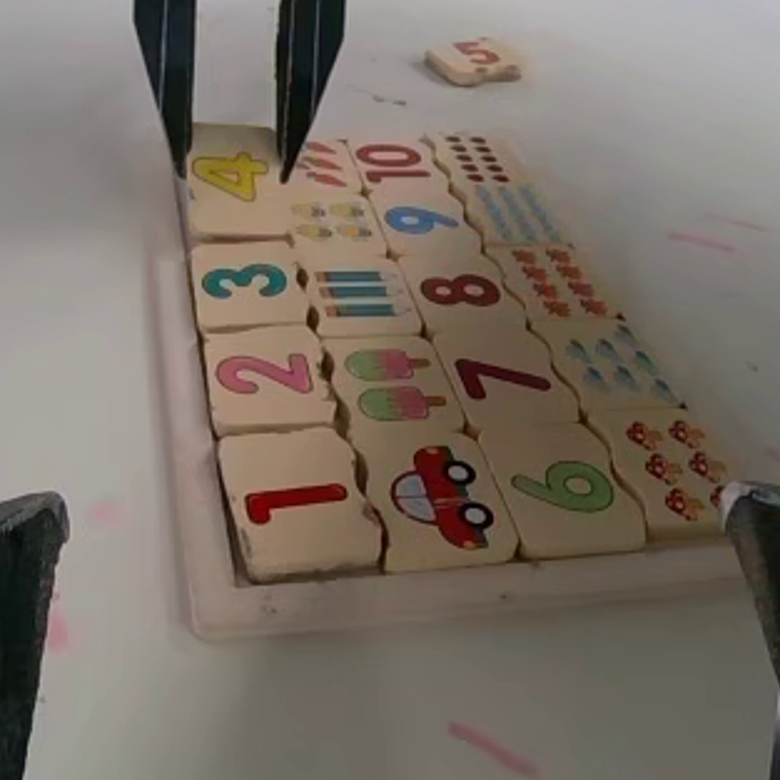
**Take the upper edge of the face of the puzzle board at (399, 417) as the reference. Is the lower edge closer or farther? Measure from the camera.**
closer

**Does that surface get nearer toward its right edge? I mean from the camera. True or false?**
false

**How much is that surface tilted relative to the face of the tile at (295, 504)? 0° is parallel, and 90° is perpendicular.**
0 degrees

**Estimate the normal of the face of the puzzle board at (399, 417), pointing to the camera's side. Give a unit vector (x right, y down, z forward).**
(0.15, -0.77, -0.62)

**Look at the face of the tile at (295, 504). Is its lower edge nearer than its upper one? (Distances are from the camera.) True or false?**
true

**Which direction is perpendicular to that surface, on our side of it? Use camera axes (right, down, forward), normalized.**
(0.15, -0.77, -0.62)

